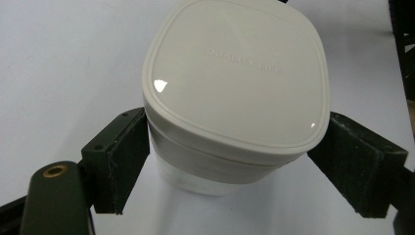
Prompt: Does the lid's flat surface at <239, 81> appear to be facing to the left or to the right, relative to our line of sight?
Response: to the right

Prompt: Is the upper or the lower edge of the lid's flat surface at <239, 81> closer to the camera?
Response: the lower edge

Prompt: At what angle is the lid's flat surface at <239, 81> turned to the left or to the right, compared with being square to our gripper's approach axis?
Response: to the right by 8 degrees

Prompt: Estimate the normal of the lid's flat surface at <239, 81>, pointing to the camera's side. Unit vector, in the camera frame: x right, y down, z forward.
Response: (0.10, -0.39, -0.92)

